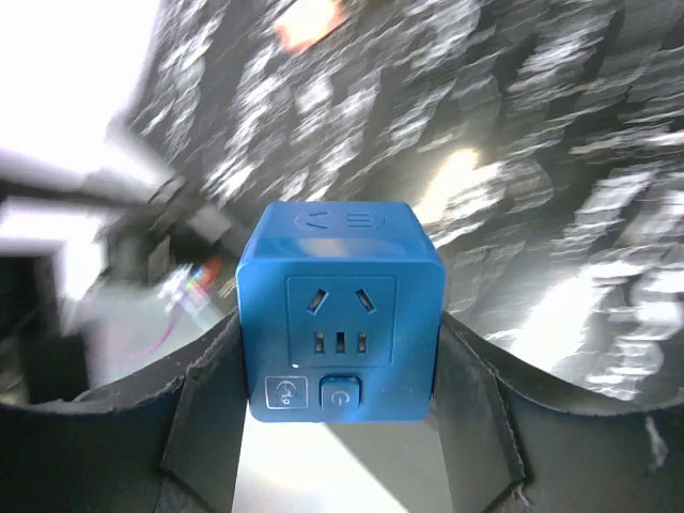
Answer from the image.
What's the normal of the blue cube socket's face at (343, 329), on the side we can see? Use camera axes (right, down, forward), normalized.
(0.00, 0.30, -0.95)
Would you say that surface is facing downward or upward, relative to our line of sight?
Down.
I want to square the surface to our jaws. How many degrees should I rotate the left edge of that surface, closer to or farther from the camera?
Turn it 1 degree farther from the camera.
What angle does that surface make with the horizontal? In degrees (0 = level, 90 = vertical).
34 degrees.
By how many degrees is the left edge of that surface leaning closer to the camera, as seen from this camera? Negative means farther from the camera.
1
